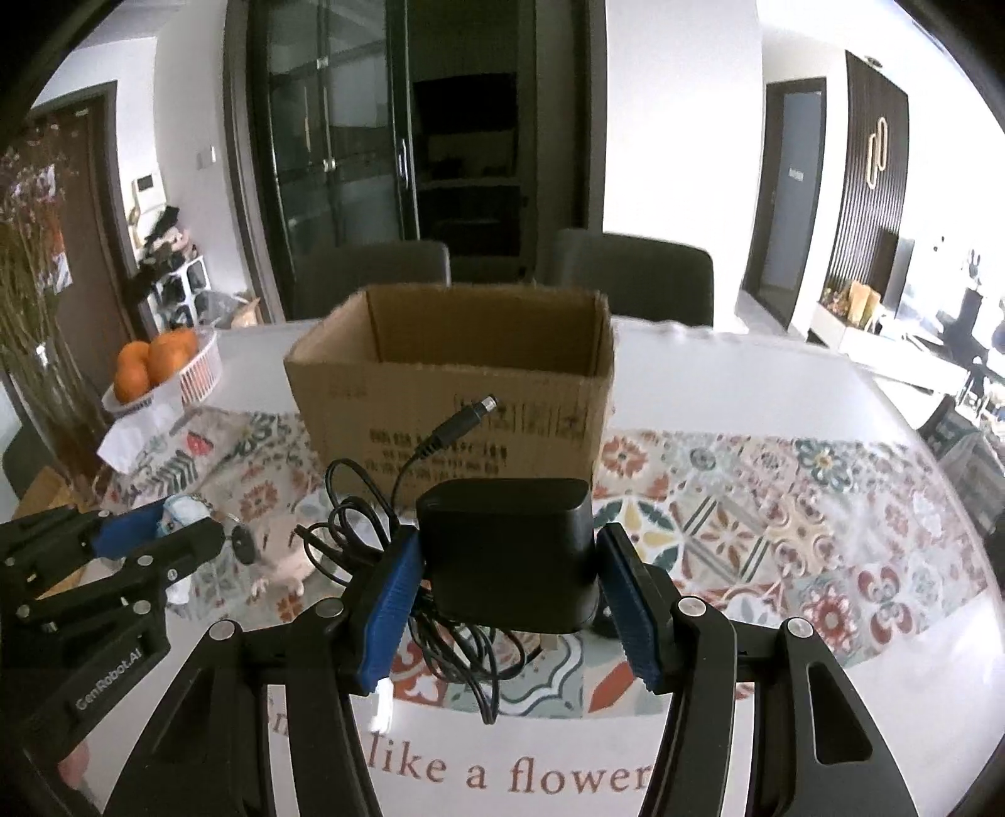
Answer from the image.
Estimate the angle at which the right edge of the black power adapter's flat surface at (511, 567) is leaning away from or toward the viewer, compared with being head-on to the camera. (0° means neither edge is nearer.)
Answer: 16° toward the viewer.
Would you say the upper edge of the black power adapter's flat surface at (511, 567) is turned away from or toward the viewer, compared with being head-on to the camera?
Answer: Toward the viewer.
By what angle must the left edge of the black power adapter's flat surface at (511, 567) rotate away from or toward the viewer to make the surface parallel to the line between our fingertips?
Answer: Turn it 15° toward the viewer.
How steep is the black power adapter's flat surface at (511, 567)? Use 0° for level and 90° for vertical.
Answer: 60°.
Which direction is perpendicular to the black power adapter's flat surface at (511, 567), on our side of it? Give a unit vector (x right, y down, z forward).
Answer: [-0.26, 0.12, -0.96]
